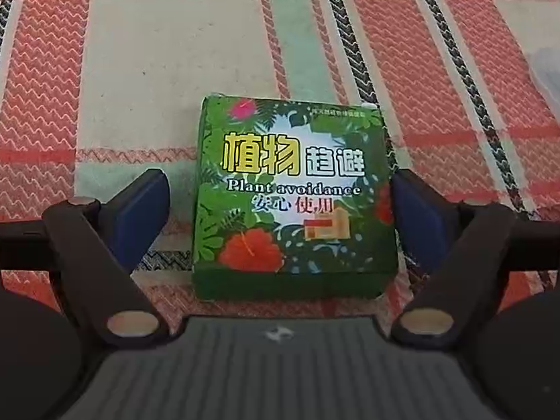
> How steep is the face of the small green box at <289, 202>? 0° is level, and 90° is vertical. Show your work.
Normal (right, down, forward): (0.12, -0.36, -0.92)
Up: (0.14, -0.36, -0.92)
Result: 1°
